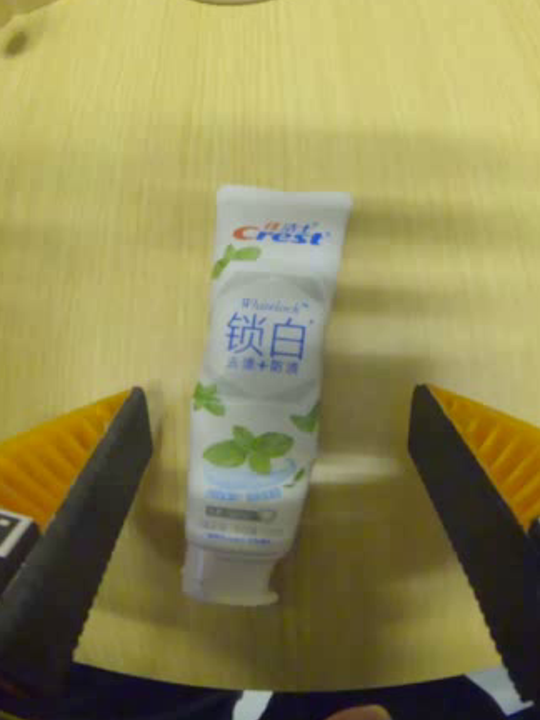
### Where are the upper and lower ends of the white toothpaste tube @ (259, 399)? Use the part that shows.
(290, 188) and (227, 604)

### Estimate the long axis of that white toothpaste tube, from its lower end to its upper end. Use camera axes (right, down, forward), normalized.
[0.12, -0.97, 0.19]

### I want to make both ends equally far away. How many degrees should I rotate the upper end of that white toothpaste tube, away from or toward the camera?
turn it toward the camera by 7°

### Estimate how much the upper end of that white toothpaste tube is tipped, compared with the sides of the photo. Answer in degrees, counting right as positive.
9

